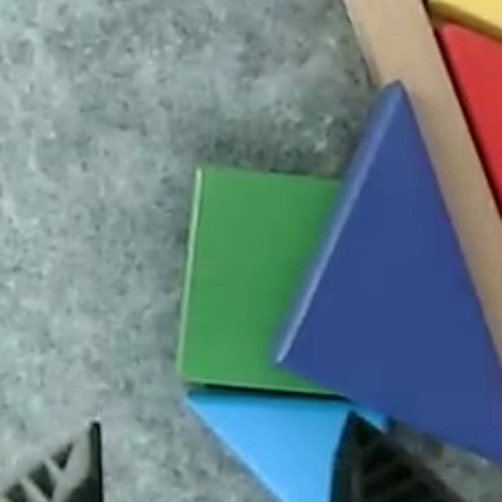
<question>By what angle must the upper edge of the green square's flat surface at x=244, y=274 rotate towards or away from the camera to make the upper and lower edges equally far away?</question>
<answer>Turn it 7° towards the camera.</answer>
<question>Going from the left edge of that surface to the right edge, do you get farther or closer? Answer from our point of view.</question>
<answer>Farther.</answer>
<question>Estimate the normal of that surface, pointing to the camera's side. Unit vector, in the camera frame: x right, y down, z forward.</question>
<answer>x=0.15, y=-0.15, z=-0.98</answer>
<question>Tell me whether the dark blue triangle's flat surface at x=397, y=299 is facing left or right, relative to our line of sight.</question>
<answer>Right.</answer>
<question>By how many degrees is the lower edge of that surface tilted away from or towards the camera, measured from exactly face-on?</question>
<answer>1° towards.</answer>
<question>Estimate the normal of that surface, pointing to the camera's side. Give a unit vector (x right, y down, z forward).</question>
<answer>x=0.14, y=-0.06, z=-0.99</answer>
